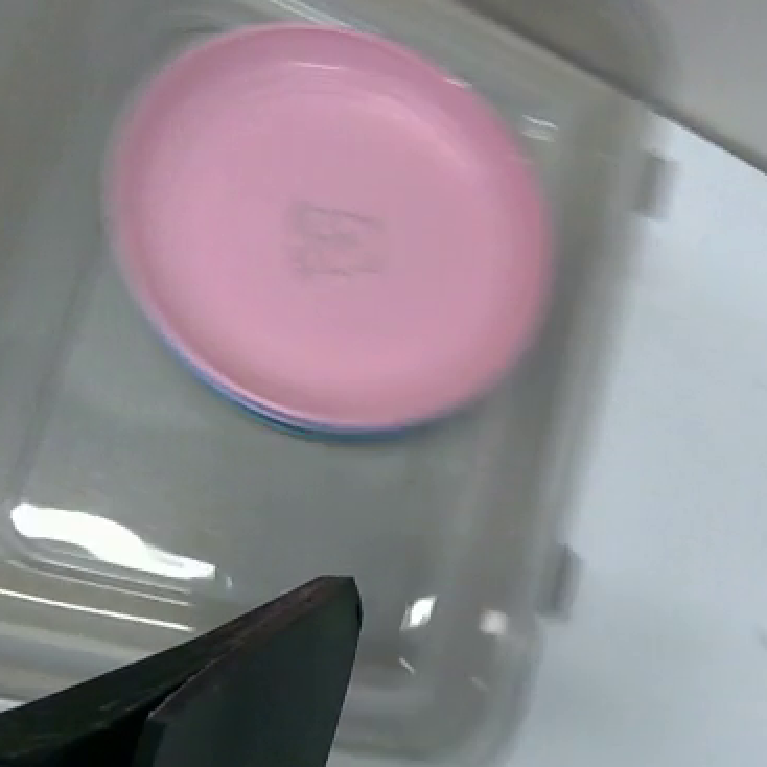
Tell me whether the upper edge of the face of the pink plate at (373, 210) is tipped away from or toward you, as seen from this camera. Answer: away
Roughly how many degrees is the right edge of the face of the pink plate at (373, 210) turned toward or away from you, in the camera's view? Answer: 2 degrees away
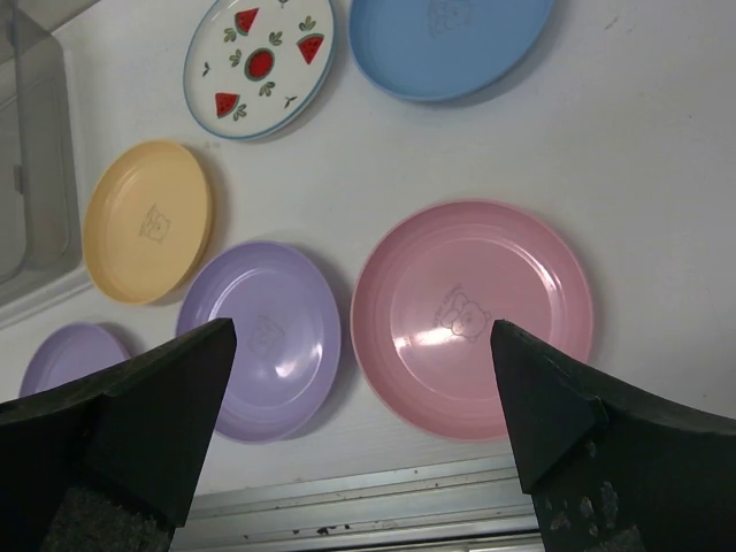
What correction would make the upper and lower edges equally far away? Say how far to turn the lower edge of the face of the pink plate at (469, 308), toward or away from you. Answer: turn it 3 degrees away from me
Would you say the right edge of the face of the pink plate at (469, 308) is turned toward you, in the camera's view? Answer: yes
